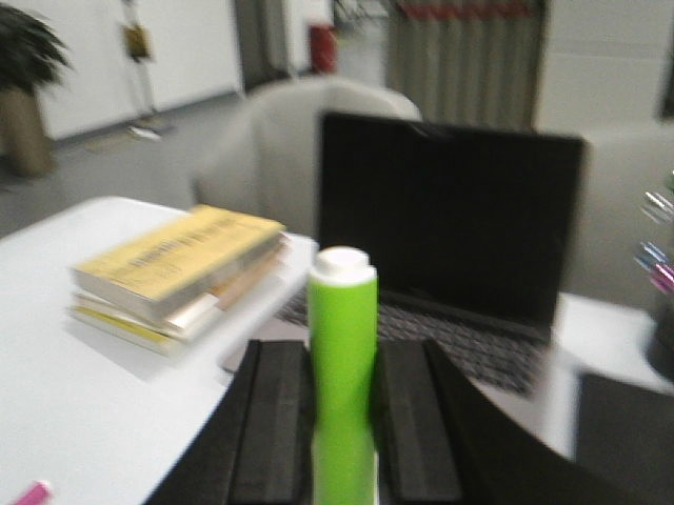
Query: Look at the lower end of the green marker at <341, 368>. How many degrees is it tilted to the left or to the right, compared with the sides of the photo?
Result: 1° right.
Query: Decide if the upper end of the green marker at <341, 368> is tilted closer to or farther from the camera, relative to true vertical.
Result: Farther.
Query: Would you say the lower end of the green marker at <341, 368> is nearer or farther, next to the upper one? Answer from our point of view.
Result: Farther.
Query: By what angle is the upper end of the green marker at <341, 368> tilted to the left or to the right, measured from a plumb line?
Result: 1° left.
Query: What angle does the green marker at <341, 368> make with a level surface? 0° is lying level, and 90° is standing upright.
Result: 80°.
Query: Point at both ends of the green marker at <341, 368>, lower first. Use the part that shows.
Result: <345, 504> and <338, 247>
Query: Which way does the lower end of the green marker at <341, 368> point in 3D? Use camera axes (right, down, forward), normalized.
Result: x=0.02, y=0.95, z=0.32
